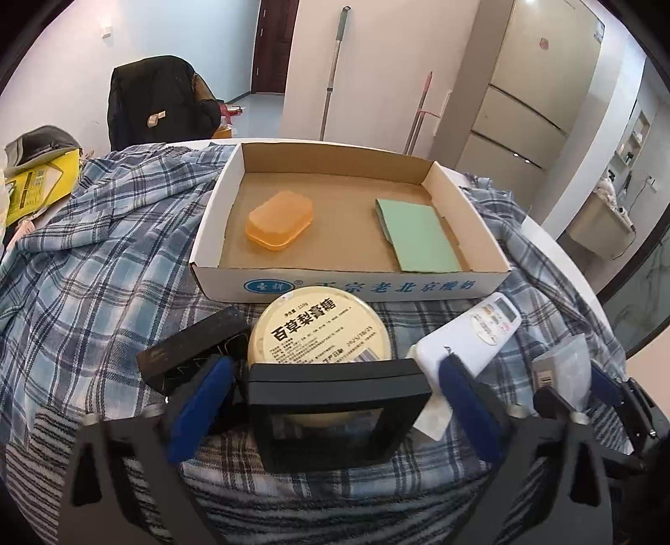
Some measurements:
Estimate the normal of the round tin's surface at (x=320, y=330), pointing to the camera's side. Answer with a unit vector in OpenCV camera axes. [0.18, -0.63, -0.75]
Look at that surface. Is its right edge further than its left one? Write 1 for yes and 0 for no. 1
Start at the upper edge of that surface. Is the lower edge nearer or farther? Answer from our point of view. nearer
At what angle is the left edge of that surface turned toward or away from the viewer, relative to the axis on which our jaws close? 9° toward
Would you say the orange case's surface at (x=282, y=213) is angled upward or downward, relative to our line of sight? up
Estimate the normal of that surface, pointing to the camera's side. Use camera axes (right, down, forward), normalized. [0.22, -0.58, -0.78]
